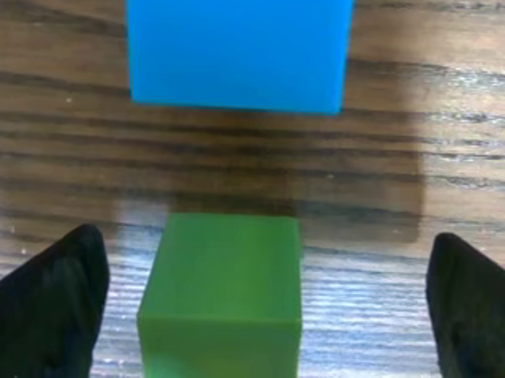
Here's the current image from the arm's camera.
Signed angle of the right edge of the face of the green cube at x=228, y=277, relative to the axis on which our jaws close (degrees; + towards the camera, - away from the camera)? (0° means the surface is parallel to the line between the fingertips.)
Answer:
-5
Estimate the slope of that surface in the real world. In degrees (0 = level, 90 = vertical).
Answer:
87 deg.
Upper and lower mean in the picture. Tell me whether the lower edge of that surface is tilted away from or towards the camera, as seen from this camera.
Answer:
Towards the camera.
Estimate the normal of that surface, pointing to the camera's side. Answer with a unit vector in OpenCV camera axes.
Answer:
x=0.03, y=-0.81, z=-0.59
